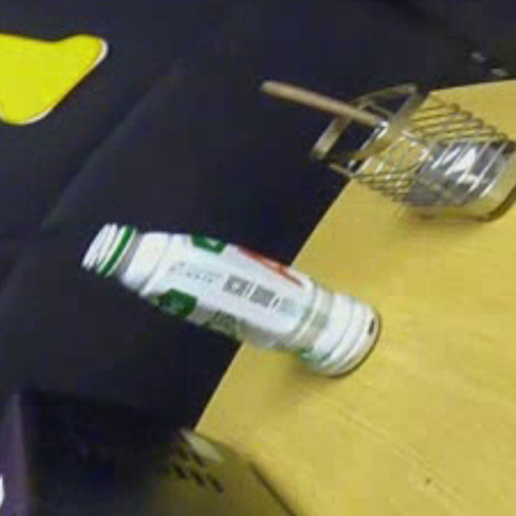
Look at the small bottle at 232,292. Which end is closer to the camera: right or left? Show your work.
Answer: Ends: right 370,349; left 89,245
Axis, left to right (right, down, forward): [0.87, 0.45, 0.20]
Result: left
